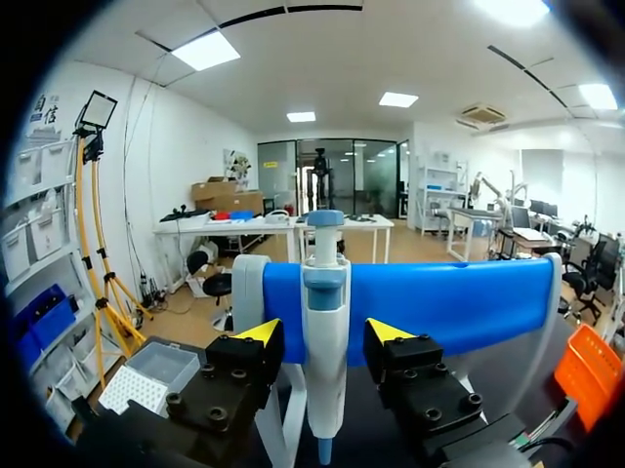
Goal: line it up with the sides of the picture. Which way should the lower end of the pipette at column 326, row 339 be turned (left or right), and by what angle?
0°
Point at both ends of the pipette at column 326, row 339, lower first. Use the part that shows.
column 326, row 464 and column 326, row 210
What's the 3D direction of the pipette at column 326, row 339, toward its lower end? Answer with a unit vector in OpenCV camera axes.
x=0.01, y=1.00, z=-0.05
